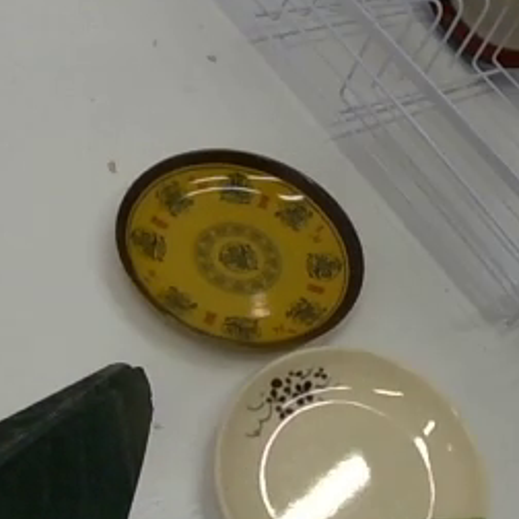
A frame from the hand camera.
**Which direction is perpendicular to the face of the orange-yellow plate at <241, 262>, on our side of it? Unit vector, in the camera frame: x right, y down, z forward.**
(0.23, -0.59, -0.78)

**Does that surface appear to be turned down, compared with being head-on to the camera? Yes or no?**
No.

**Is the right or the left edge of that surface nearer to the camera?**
The left edge.

